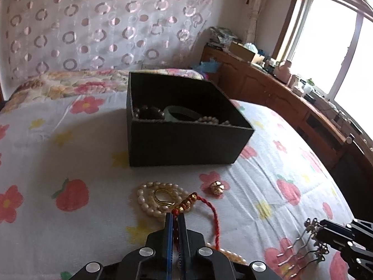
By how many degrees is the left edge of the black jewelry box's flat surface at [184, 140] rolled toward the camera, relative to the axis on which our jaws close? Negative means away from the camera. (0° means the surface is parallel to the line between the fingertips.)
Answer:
13
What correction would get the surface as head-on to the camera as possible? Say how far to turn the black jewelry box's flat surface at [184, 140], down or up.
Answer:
Turn it 43° up.
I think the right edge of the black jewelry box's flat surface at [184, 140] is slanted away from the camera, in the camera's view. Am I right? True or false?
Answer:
True.
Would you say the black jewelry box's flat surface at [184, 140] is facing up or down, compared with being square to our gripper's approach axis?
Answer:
Down.
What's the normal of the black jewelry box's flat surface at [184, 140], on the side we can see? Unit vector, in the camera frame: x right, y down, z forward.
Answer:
[0.27, 0.66, -0.70]
